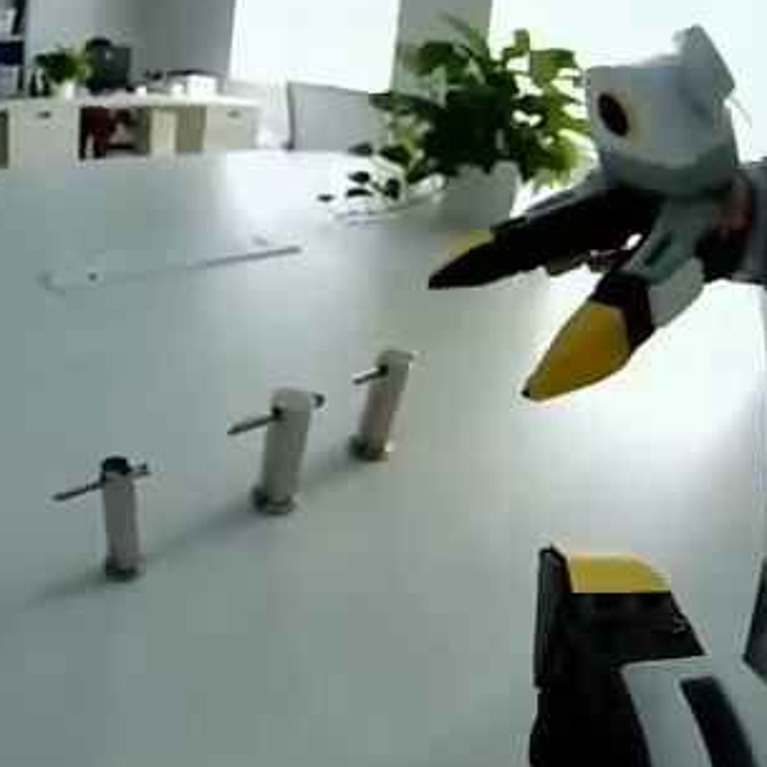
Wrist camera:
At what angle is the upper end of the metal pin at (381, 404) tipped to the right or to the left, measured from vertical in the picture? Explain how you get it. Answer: Ends: upper (396, 348); lower (364, 459)
Result: right by 16 deg
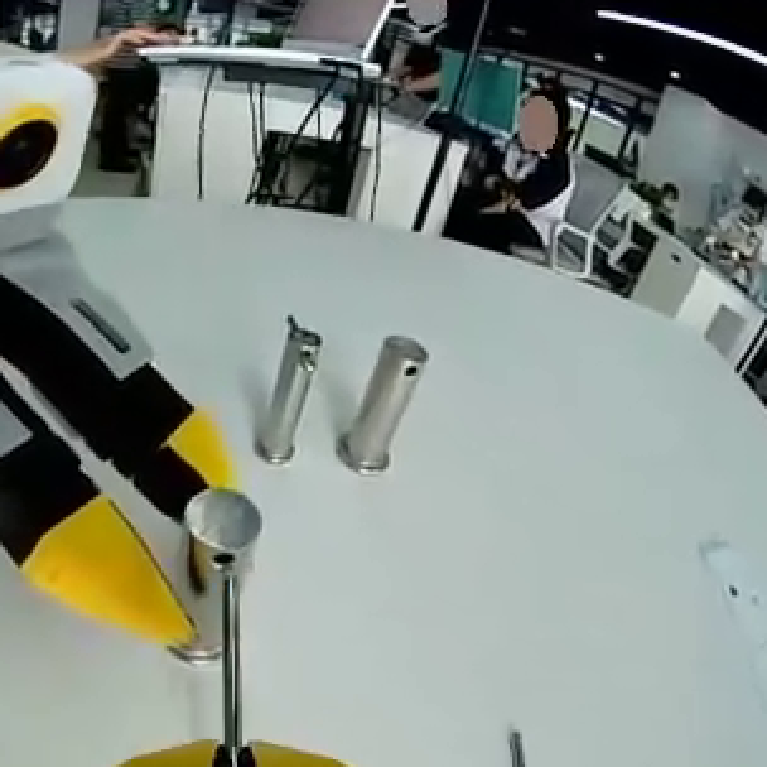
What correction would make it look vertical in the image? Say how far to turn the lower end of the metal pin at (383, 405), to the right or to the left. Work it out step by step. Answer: Ends: lower (354, 470); upper (411, 339)
Result: turn it right by 23 deg
